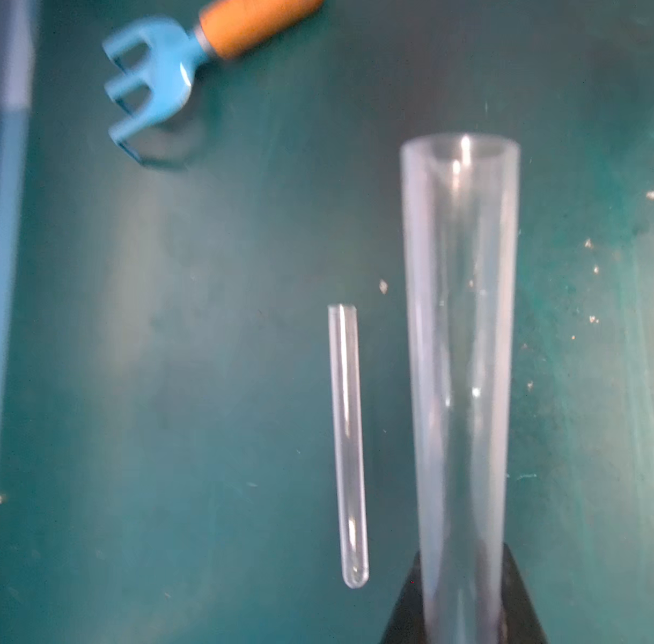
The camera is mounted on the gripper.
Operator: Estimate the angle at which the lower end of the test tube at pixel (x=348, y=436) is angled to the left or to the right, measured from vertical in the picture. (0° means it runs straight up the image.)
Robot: 3° right
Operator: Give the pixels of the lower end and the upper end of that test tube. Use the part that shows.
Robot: (x=356, y=588) and (x=340, y=304)
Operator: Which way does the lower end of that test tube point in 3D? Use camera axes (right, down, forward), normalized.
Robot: x=0.05, y=0.99, z=-0.10
